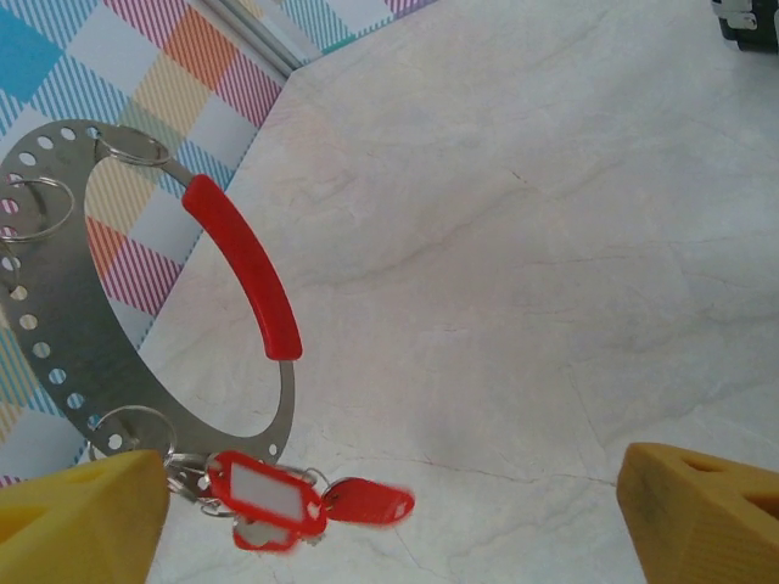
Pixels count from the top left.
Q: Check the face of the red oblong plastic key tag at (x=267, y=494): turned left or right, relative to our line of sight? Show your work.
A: Normal (right, down, forward): x=0.64, y=-0.62, z=-0.47
Result: Right
